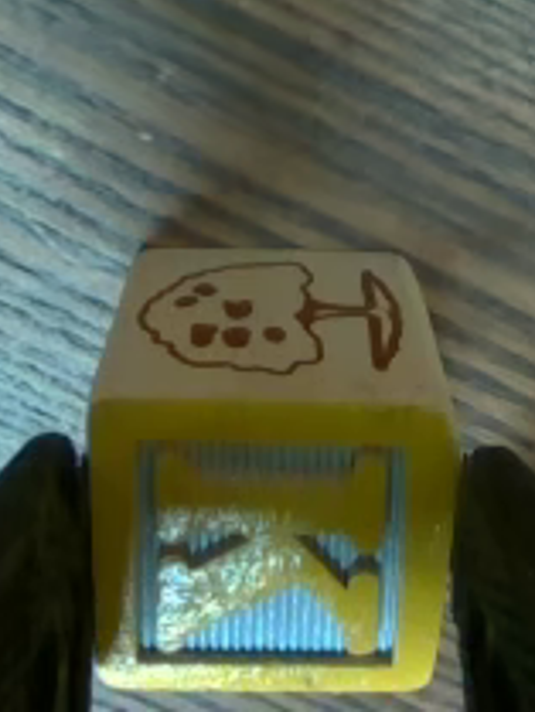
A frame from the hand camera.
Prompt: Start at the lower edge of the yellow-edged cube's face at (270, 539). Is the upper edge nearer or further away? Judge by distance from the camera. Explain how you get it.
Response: Normal (right, down, forward): [0.00, 0.38, -0.93]
Result: nearer

